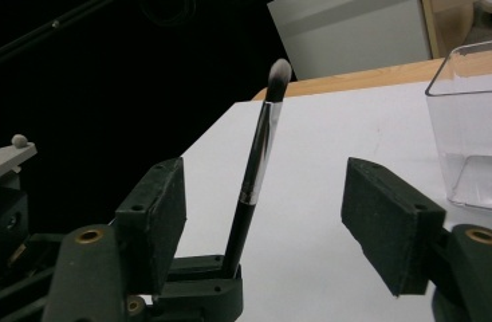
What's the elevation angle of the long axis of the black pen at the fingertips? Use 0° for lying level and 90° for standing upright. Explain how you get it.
Ends: upper (x=284, y=59); lower (x=226, y=278)
Axis, lower to upper (right, down, forward): [0.22, -0.88, -0.43]
Up: [-0.47, -0.74, -0.49]
Result: 49 degrees
